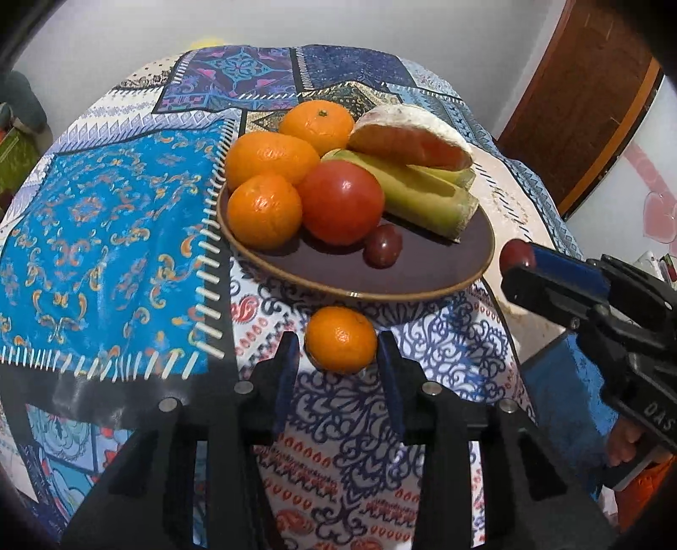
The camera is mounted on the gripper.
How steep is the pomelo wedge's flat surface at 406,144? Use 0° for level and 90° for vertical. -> 65°
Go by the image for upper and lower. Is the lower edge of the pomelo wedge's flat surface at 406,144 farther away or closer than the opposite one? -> farther away
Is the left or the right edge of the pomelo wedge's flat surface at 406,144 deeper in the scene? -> the left edge
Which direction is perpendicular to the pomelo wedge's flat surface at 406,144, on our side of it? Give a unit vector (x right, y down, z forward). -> (-0.59, 0.80, -0.09)
